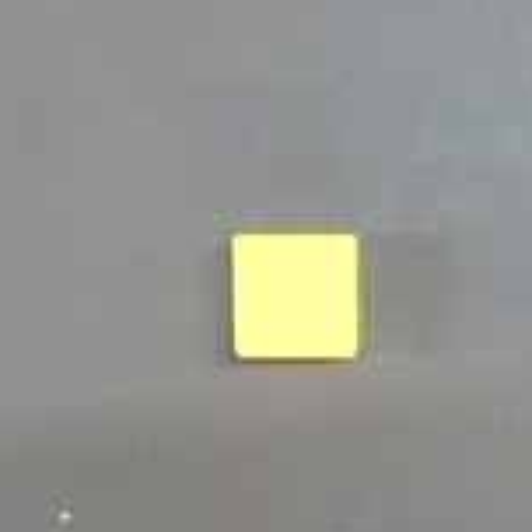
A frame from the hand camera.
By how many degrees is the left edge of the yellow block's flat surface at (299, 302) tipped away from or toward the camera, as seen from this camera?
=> 7° away
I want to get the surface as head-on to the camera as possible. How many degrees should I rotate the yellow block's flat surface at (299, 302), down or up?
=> turn it 4° up
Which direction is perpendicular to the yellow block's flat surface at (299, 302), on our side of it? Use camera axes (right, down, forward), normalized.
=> [-0.15, 0.04, -0.99]
